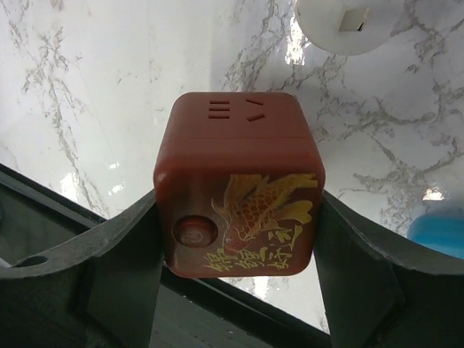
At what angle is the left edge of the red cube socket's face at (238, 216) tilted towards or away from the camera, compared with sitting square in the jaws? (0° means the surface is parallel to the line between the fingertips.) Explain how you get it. Normal (right, down, forward): x=-0.02, y=0.56, z=-0.83
Line between the fingertips: x=1.00, y=-0.01, z=-0.03
Result: 0°
